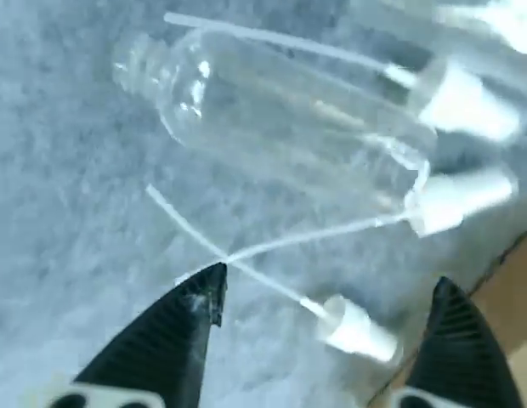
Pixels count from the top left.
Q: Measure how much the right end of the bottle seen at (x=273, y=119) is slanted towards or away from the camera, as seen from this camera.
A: 7 deg away.
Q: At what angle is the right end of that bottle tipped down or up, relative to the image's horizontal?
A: 22 deg down.
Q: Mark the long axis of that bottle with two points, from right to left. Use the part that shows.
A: (x=425, y=179) and (x=113, y=55)
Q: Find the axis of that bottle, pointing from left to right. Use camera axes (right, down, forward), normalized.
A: x=0.93, y=0.33, z=0.15
